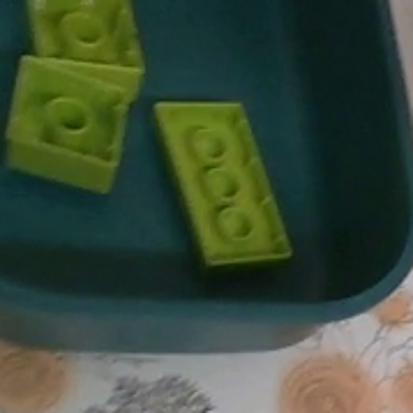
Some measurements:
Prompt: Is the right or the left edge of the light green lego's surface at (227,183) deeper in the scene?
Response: The right edge.

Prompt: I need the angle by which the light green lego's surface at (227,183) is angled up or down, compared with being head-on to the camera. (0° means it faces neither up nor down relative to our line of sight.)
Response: 29° up.

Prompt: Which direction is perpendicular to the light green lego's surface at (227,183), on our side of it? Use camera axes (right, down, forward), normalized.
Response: (0.23, -0.45, -0.86)

